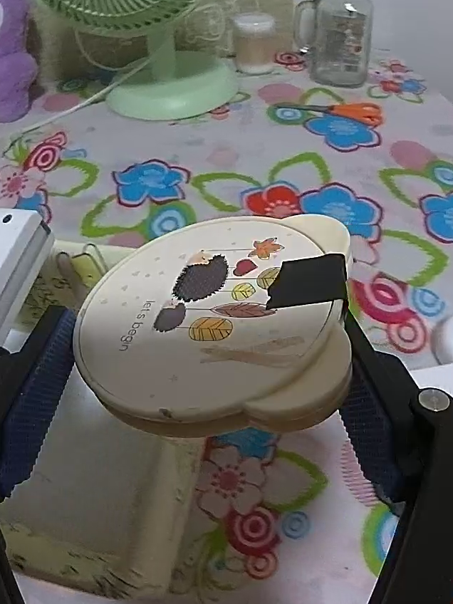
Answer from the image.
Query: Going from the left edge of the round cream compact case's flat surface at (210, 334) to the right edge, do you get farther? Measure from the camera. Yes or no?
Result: no
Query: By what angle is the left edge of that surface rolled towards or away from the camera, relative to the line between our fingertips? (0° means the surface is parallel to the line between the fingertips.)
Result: away from the camera by 16°
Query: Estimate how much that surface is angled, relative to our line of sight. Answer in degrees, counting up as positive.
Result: 41
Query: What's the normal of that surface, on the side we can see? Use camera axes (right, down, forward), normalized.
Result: x=-0.23, y=-0.68, z=-0.69
